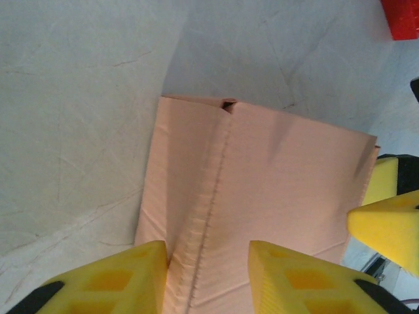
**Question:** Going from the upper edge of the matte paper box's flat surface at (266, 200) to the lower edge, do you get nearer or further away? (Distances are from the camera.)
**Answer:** Further away

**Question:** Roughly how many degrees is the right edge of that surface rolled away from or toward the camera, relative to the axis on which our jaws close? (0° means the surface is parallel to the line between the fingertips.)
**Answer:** 38° away from the camera

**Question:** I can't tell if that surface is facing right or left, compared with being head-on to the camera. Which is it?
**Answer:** Right

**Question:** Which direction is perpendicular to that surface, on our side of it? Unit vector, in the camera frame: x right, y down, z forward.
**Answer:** x=0.62, y=0.24, z=-0.74

